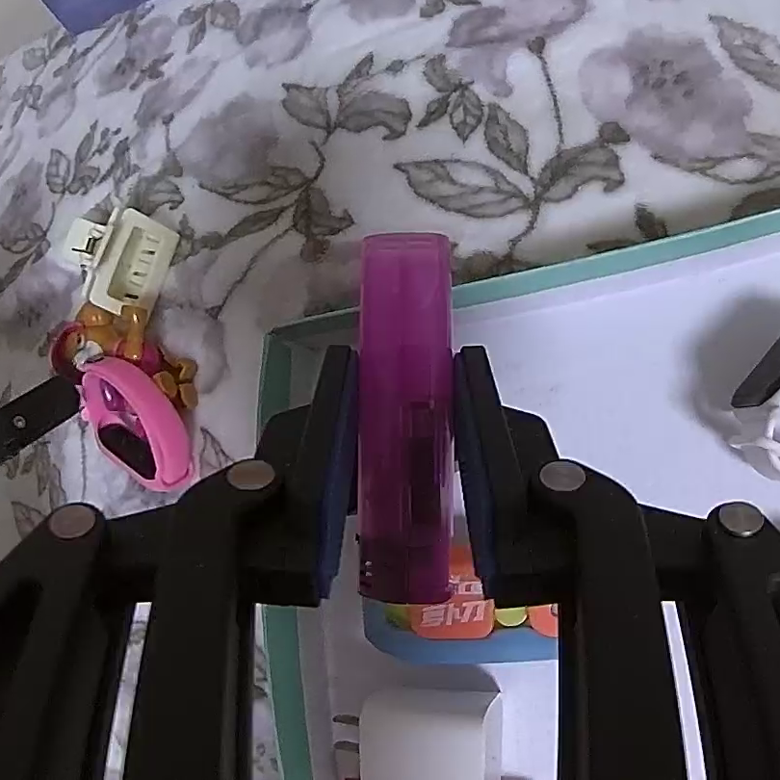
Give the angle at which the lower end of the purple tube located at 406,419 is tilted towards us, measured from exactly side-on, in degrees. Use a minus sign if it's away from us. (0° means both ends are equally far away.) -9
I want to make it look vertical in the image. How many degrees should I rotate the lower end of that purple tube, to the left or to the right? turn it 1° right
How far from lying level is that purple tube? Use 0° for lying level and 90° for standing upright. 13°
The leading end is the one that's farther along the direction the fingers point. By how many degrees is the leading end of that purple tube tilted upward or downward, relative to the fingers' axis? 63° up
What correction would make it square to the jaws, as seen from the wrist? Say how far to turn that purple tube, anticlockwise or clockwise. turn it 1° anticlockwise
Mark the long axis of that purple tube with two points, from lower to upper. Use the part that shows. 401,602 and 410,233
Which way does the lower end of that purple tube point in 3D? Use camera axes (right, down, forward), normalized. [-0.02, 1.00, 0.09]
